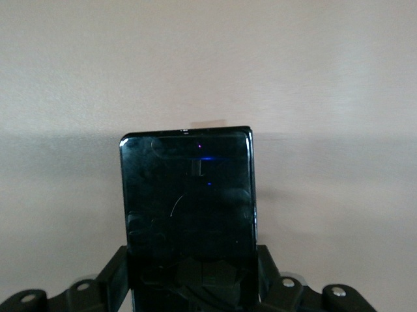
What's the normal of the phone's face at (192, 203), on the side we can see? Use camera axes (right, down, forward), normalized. [-0.05, 0.09, -0.99]
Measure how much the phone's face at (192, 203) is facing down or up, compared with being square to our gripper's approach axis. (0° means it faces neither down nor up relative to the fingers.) 1° down
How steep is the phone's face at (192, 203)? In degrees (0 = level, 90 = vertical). 3°
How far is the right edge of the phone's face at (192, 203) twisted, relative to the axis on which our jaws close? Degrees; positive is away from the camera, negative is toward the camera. -2
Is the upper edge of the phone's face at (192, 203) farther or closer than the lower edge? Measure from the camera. closer
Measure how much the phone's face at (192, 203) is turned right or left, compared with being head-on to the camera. 7° left
